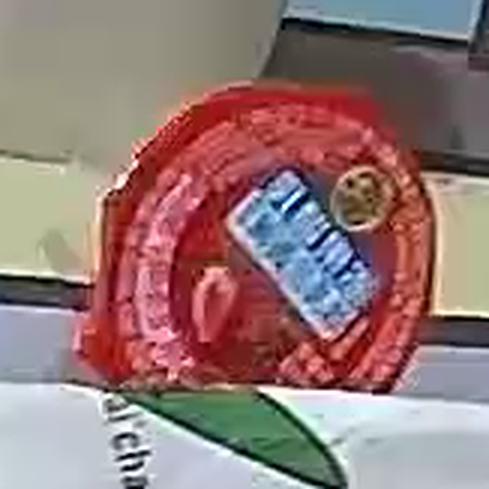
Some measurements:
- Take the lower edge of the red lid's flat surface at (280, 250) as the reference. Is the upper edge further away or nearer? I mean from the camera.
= nearer
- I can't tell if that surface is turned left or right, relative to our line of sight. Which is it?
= right
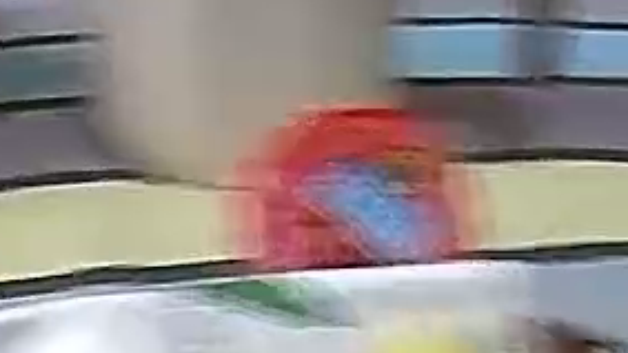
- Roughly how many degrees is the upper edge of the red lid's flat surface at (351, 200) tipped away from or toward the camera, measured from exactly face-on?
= 0°
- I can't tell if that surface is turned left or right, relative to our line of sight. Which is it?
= right
